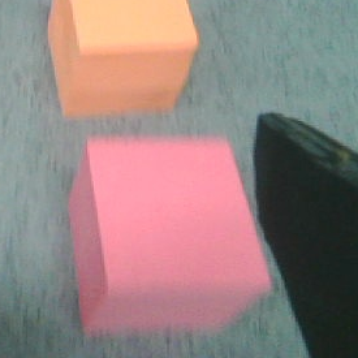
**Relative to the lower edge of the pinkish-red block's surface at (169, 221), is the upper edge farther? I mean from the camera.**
yes

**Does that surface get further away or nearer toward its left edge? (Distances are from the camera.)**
nearer

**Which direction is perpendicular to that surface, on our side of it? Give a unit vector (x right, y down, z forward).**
[0.27, -0.44, -0.86]

